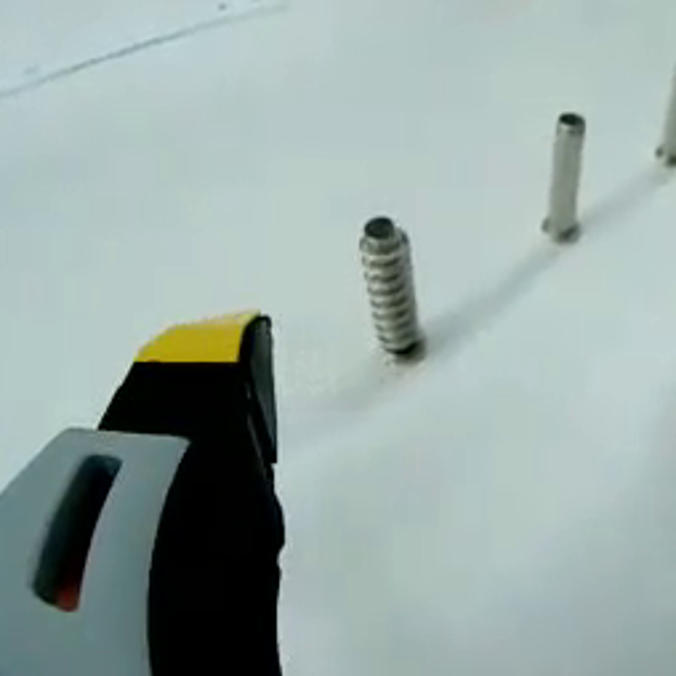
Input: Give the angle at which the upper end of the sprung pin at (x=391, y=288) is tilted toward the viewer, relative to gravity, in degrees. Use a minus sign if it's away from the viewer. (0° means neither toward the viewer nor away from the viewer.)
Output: 0
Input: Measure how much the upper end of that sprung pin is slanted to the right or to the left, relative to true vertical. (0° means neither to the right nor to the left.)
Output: right by 2 deg
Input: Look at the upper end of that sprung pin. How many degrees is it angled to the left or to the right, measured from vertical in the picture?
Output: left by 8 deg
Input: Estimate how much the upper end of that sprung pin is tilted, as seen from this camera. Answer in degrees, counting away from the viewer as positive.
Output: -48
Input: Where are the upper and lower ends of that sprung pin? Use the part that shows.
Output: (x=382, y=216) and (x=402, y=359)
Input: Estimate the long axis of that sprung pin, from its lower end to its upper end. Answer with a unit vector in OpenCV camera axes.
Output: [-0.15, -0.61, -0.78]
